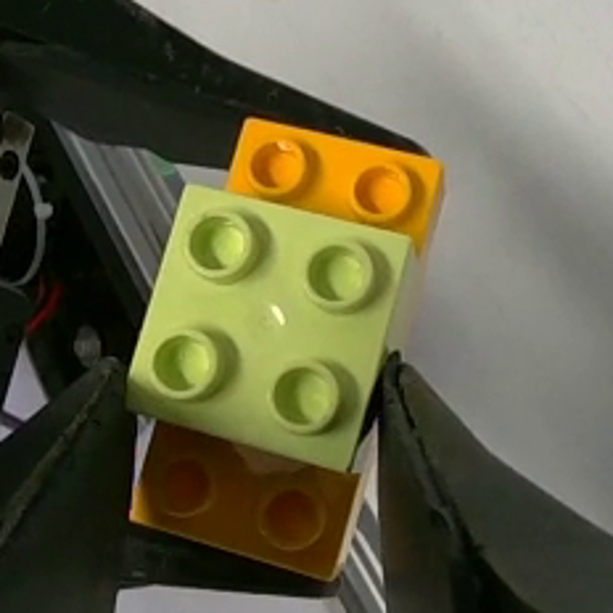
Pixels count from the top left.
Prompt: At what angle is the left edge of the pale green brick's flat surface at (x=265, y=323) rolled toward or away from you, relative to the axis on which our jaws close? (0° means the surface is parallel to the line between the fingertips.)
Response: 7 degrees away

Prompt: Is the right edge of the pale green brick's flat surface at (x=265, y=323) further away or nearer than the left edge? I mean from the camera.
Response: nearer

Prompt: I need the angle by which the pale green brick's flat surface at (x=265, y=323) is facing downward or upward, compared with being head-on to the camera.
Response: 6 degrees up

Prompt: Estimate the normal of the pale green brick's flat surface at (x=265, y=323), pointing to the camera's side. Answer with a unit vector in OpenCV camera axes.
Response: (-0.11, -0.12, -0.99)

